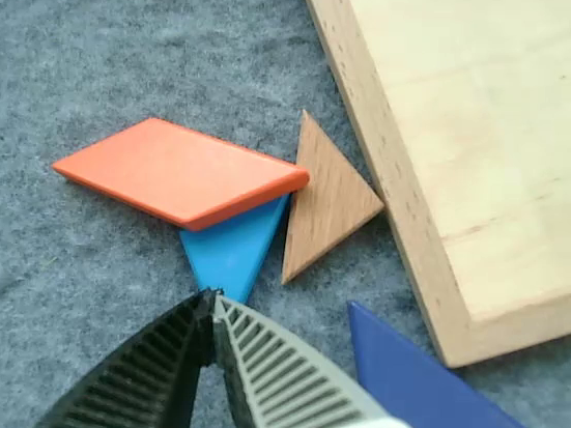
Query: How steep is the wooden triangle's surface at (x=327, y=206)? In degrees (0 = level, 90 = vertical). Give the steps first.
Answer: Normal (right, down, forward): (-0.09, -0.13, -0.99)
Up: (-0.07, -0.12, -0.99)
Result: 1 degree
